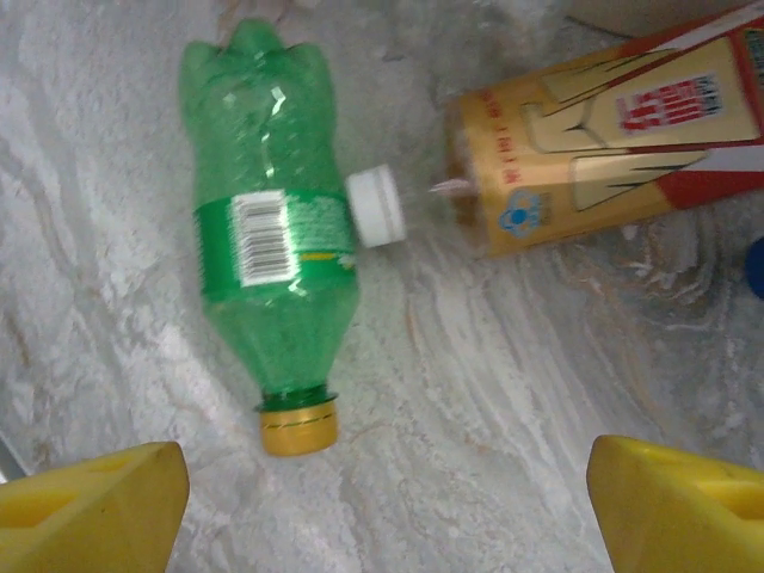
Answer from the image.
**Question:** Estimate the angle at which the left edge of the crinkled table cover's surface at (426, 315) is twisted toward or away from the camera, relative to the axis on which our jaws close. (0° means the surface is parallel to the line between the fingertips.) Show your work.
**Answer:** Normal (right, down, forward): (-0.03, -0.07, -1.00)
Line between the fingertips: (1.00, -0.02, -0.01)
Result: Away by 1°.

